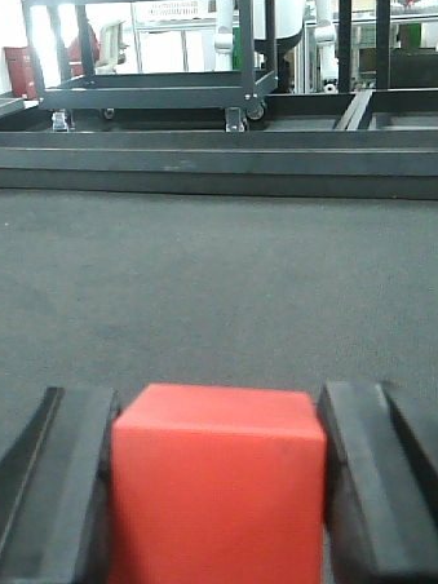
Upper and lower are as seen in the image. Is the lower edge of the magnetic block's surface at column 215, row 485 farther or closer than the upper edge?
farther
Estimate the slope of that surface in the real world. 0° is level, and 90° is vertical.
71 deg
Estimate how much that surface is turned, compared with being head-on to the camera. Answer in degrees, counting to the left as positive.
1
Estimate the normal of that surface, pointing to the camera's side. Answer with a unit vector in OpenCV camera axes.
x=0.00, y=0.17, z=-0.98
